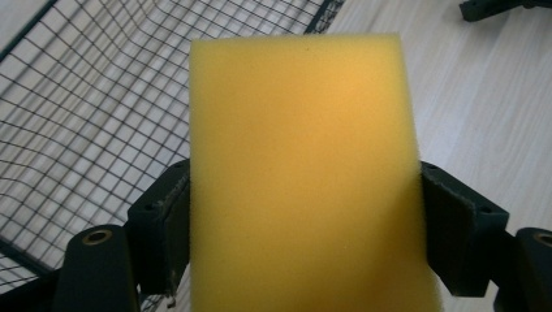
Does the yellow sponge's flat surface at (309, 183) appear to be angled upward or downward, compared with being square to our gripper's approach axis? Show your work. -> Normal (right, down, forward): x=0.04, y=-0.13, z=-0.99
Fingers: x=0.00, y=-0.30, z=0.95
Result: up
